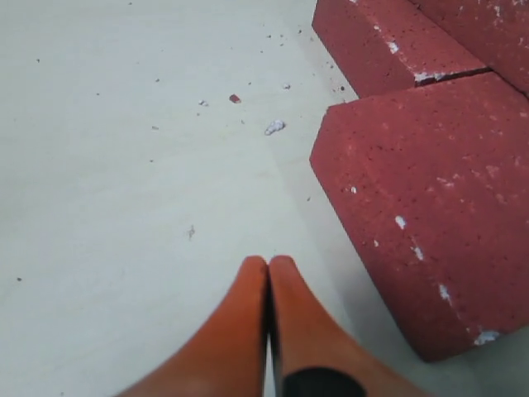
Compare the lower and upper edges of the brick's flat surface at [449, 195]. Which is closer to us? the lower edge
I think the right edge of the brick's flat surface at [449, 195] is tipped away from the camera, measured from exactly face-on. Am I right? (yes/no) yes
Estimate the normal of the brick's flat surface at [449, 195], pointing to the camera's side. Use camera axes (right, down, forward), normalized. x=0.13, y=-0.53, z=-0.84
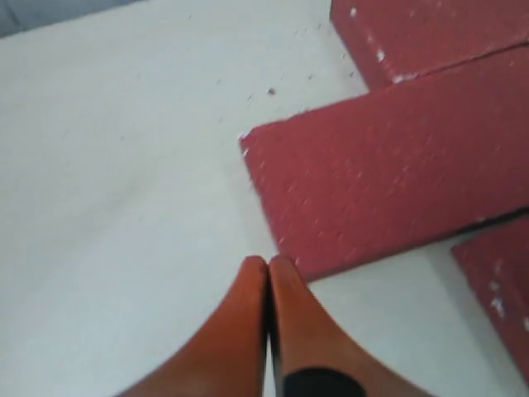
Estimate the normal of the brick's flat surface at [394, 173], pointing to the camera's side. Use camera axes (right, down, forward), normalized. x=-0.04, y=-0.31, z=-0.95
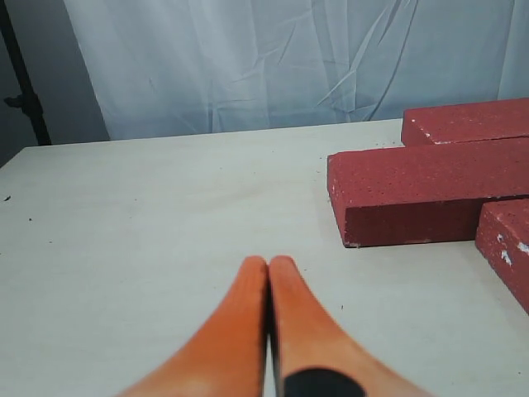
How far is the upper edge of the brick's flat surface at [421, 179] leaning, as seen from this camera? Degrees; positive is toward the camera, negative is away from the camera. -60
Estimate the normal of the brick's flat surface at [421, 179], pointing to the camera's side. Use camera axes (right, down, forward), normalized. x=-0.09, y=-0.83, z=-0.55
